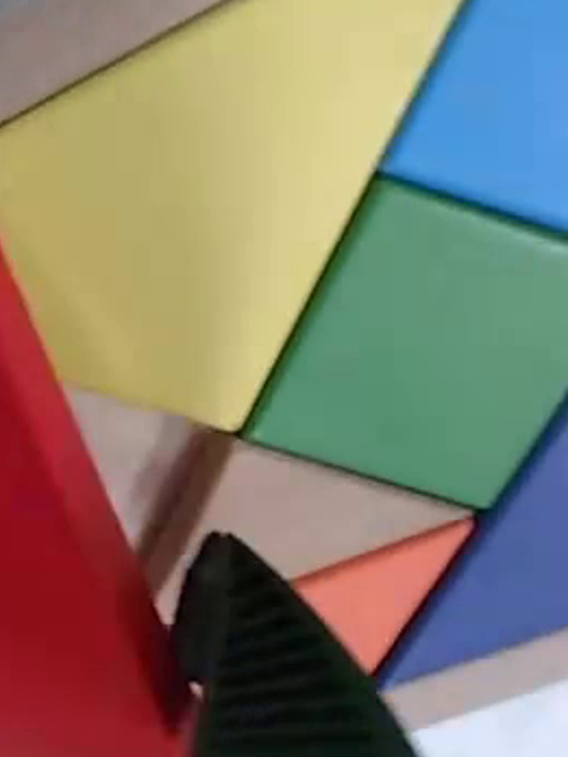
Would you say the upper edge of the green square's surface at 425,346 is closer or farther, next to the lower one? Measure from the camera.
Closer
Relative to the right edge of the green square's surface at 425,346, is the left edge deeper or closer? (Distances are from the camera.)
Closer
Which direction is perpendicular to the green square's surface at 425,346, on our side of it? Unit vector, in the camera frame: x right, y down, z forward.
(0.28, 0.42, -0.86)
